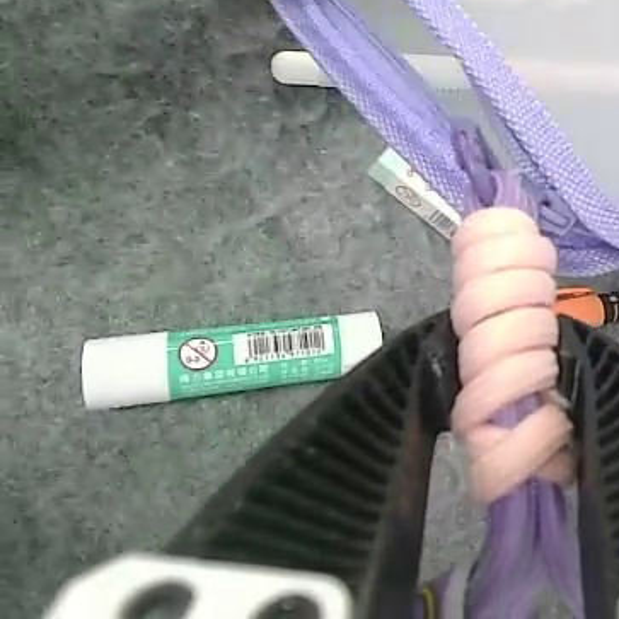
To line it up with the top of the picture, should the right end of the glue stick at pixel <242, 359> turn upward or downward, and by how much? turn it downward by 7°
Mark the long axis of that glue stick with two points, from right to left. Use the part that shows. <382, 341> and <83, 379>
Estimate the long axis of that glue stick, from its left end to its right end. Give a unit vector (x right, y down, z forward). (1.00, -0.09, -0.02)
